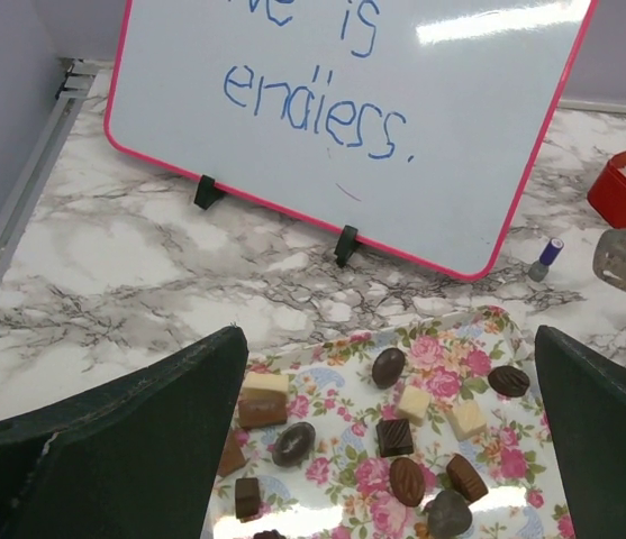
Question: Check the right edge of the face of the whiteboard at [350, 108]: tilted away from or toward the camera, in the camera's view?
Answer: Toward

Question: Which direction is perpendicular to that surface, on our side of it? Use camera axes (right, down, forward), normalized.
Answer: [-0.35, 0.17, -0.92]

